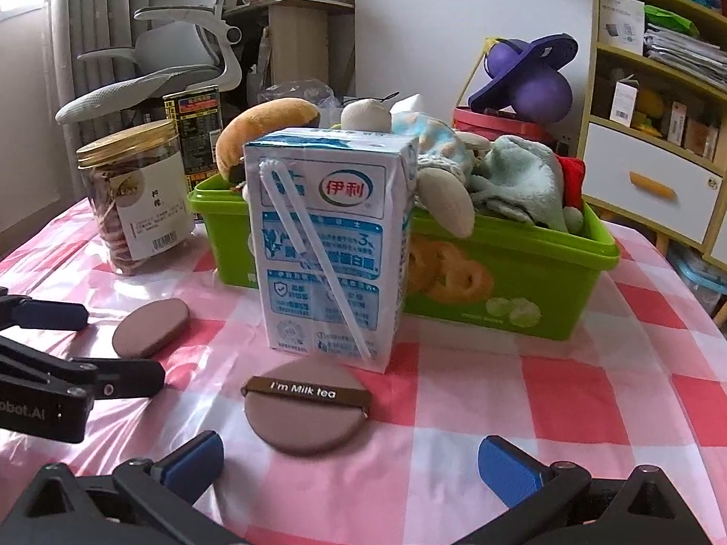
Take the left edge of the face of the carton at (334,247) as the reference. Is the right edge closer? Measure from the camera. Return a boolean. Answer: true
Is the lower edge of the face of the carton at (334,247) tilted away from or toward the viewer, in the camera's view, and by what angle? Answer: 26° away
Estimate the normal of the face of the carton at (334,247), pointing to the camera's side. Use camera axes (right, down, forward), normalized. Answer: (-0.26, 0.46, -0.85)
